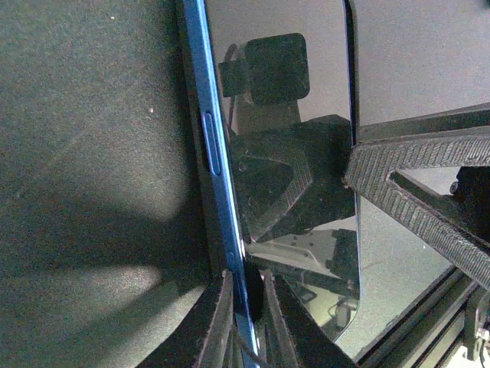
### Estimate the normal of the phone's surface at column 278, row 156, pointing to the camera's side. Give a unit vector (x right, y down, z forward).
[0.59, 0.04, -0.81]

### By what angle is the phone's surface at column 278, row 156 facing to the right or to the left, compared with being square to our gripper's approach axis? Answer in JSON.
{"direction": "right", "degrees": 39}

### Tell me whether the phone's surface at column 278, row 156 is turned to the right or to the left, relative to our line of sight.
right

